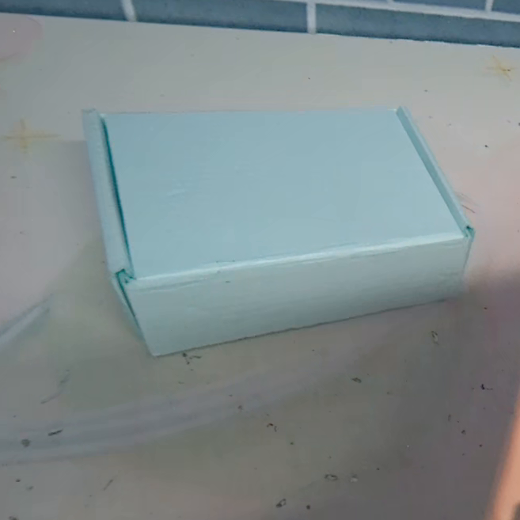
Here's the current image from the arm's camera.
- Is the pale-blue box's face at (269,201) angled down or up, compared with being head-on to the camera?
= Up.
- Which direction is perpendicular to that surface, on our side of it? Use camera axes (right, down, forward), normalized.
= [-0.07, -0.71, -0.70]
